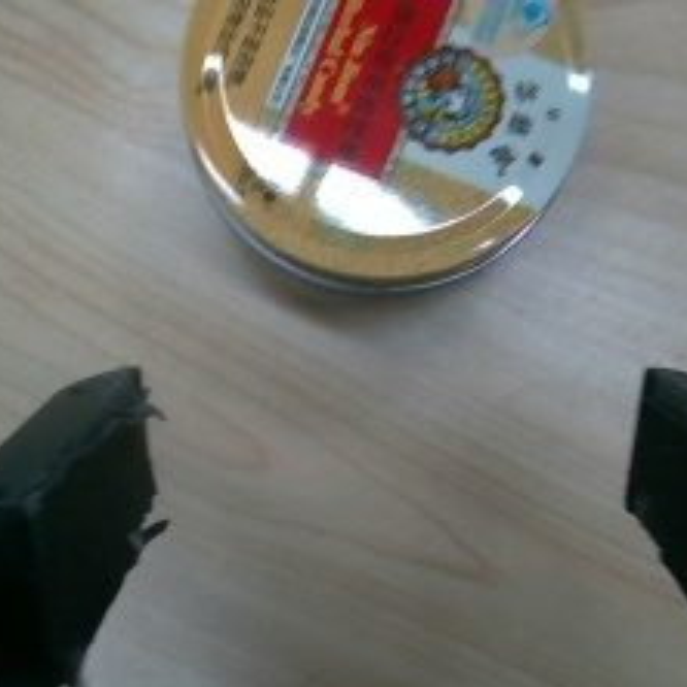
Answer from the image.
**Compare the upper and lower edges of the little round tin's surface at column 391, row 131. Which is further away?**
The upper edge.

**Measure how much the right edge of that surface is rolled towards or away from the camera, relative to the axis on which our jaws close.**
Towards the camera by 2 degrees.

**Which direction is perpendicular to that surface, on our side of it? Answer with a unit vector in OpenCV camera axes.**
[-0.01, -0.11, -0.99]

